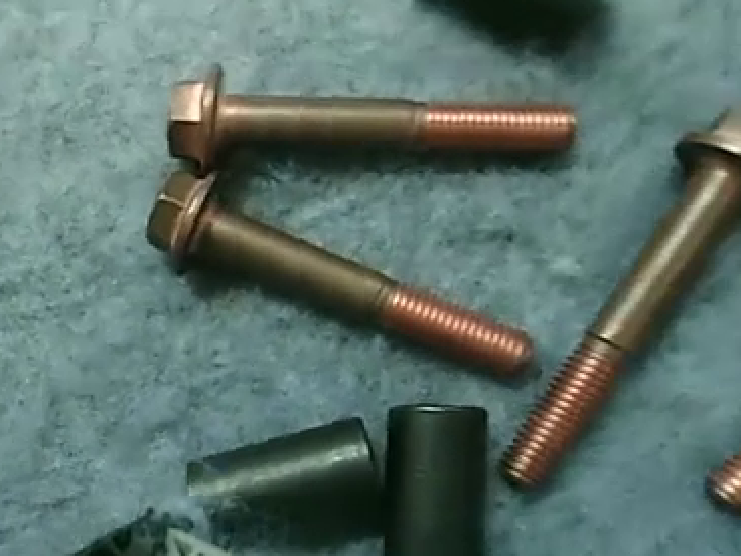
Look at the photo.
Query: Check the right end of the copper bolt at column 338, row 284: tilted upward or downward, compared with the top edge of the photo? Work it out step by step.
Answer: Ends: right column 532, row 361; left column 152, row 210
Result: downward
